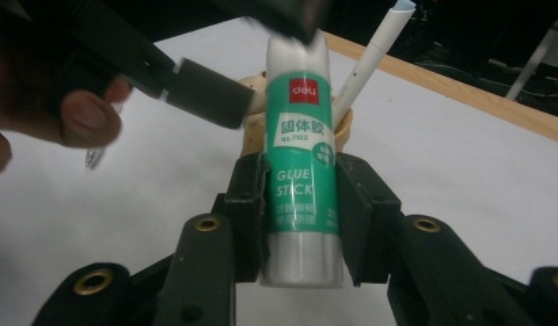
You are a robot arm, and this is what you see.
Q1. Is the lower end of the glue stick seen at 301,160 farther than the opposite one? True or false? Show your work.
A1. Ends: lower 307,287; upper 293,33
Axis, upper to lower (right, down, forward): (0.02, 0.92, -0.38)
Result: False

